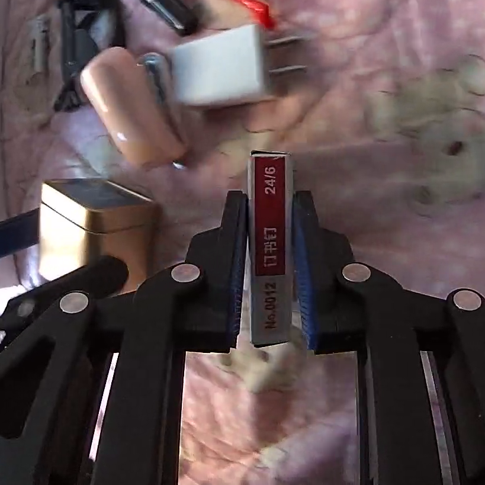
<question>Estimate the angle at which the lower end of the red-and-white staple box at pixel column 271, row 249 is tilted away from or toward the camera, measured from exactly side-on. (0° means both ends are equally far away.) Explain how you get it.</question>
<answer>Ends: lower column 272, row 347; upper column 269, row 151
Axis, upper to lower (right, down, forward): x=0.02, y=0.97, z=0.23
Result: 15° away</answer>
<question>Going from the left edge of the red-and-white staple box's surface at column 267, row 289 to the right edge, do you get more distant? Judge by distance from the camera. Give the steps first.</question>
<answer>Normal (right, down, forward): x=0.13, y=0.27, z=-0.95
Result: yes</answer>
